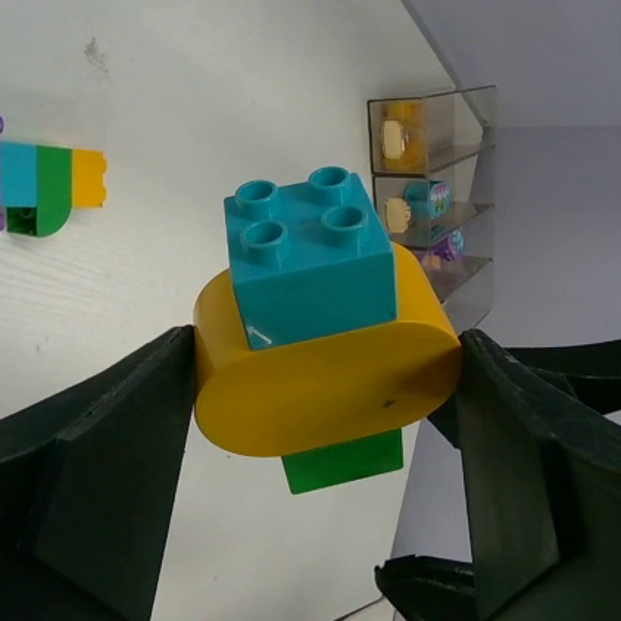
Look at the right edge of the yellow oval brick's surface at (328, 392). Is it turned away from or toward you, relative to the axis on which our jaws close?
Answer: Away from me.
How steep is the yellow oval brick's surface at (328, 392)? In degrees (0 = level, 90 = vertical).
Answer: 51°.
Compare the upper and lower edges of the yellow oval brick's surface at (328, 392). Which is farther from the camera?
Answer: The lower edge.
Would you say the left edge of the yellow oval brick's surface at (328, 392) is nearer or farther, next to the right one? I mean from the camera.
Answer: Nearer.
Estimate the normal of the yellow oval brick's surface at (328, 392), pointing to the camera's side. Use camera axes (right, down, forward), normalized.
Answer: (0.15, 0.68, -0.72)
